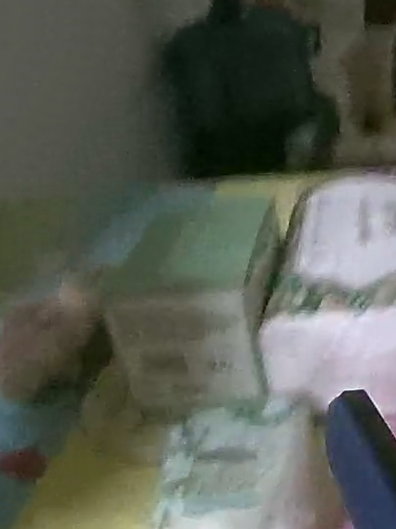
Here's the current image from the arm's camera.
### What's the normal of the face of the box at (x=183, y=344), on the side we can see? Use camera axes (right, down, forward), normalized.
(-0.25, 0.46, -0.85)

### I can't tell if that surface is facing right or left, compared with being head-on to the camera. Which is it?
left

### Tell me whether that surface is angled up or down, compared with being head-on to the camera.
down

